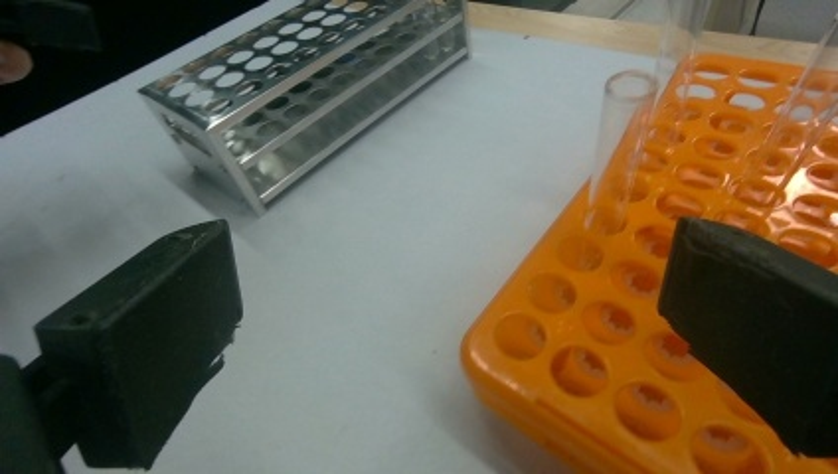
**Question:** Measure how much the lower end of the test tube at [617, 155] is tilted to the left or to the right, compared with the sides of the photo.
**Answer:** 11 degrees to the left.

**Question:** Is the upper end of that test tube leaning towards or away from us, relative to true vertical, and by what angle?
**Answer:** 5 degrees towards us.

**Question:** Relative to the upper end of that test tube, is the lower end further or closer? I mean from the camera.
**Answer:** Further.

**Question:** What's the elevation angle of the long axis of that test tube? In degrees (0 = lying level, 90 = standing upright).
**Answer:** 84 degrees.

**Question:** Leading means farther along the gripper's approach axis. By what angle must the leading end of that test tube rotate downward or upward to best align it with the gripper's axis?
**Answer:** Turn it 54 degrees upward.

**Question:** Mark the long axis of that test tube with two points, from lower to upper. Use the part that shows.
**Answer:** [601, 233] and [633, 70]

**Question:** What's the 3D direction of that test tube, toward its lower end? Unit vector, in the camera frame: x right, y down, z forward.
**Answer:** x=0.21, y=0.59, z=0.78

